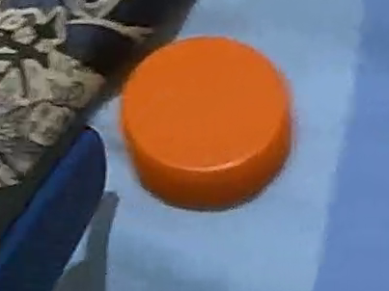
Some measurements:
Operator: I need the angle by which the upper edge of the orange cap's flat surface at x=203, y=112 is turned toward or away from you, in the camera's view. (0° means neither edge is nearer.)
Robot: away from me by 30 degrees
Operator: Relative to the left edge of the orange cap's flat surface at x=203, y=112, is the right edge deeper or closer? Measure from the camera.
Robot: closer
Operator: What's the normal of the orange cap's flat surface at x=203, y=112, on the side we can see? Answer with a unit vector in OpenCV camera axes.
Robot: (-0.14, -0.44, -0.89)
